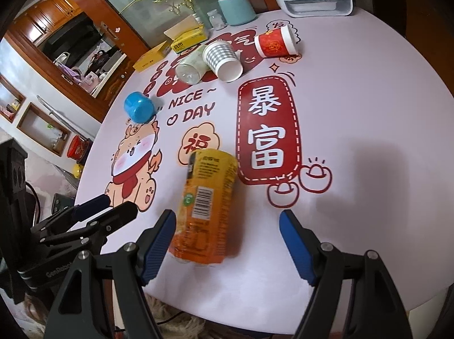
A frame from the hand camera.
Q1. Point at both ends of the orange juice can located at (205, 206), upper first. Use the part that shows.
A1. (214, 149) and (196, 262)

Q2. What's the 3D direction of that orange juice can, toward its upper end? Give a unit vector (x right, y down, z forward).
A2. [0.12, -0.92, 0.38]

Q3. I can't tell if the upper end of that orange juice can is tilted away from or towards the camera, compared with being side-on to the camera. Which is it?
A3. away

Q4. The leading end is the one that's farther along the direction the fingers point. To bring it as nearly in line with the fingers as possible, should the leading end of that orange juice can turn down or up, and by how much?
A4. turn it down by 52°

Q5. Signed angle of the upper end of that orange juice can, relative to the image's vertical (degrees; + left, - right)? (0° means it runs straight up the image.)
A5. -9

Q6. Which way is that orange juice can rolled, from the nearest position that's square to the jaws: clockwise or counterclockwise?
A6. clockwise

